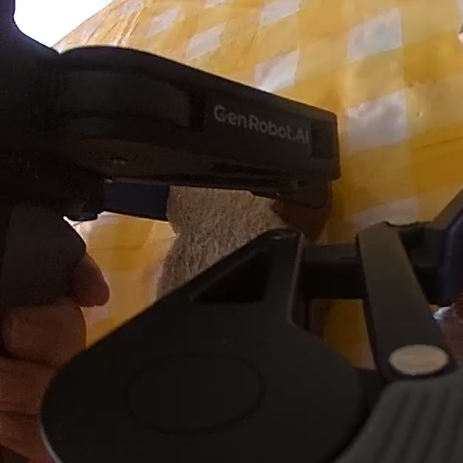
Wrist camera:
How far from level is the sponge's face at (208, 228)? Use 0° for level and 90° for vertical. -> 1°.
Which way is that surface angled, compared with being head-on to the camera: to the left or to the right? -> To the left.
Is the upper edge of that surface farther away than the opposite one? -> Yes.
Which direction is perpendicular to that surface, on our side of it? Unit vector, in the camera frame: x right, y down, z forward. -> x=-0.63, y=-0.42, z=-0.65
